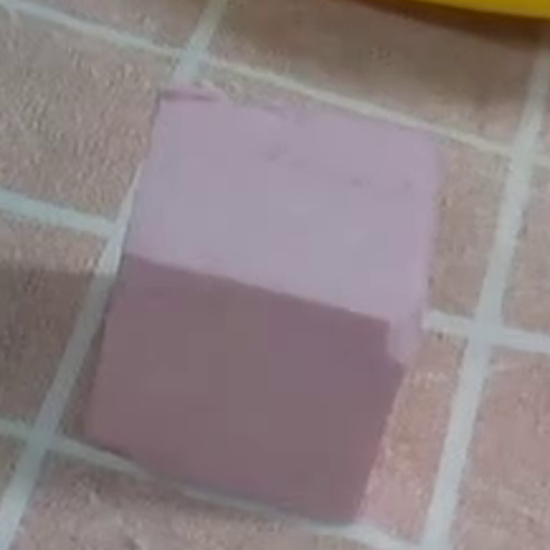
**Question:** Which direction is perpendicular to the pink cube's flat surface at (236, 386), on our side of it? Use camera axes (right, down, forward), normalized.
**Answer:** [-0.15, 0.63, -0.76]

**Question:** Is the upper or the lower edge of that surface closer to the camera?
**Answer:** upper

